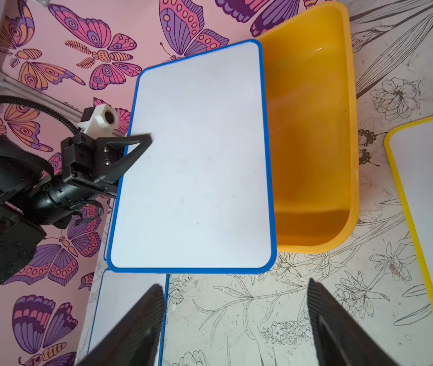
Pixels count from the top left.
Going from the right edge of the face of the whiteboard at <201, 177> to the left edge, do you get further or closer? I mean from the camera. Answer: Further
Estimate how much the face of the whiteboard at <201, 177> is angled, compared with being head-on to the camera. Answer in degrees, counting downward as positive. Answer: -20
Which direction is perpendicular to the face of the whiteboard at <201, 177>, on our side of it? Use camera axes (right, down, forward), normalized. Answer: x=-0.39, y=-0.29, z=-0.88
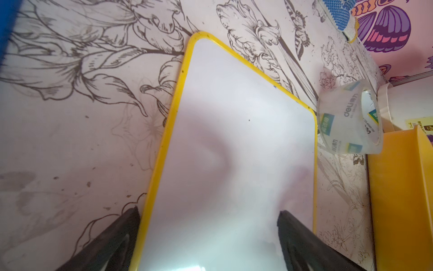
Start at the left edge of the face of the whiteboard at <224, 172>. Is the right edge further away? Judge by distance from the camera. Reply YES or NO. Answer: YES
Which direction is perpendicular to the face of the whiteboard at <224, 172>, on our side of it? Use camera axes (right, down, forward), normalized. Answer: x=0.54, y=-0.09, z=-0.84
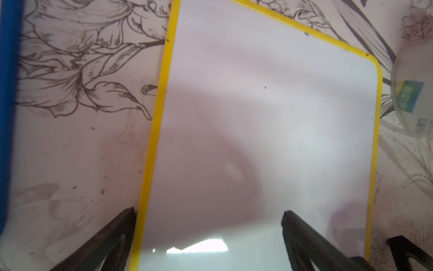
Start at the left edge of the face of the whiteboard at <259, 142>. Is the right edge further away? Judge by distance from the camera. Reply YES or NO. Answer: YES
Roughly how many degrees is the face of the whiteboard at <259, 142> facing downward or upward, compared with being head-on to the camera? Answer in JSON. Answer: {"direction": "down", "degrees": 2}
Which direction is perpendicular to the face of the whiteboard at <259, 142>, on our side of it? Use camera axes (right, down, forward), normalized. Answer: x=0.31, y=0.00, z=-0.95
